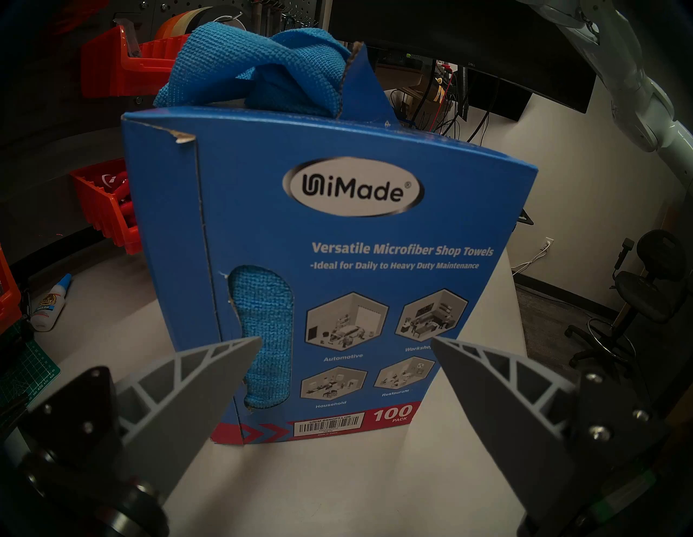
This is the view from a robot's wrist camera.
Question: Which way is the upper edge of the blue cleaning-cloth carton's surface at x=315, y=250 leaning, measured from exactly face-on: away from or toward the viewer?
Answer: toward

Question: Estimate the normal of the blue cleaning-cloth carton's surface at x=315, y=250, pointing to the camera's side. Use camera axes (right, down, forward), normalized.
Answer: (0.21, 0.54, -0.82)

